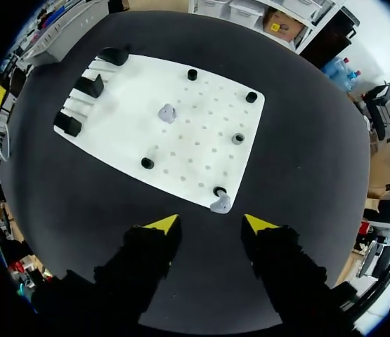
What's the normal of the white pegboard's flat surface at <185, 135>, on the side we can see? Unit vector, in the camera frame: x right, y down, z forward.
[0.02, -0.07, -1.00]

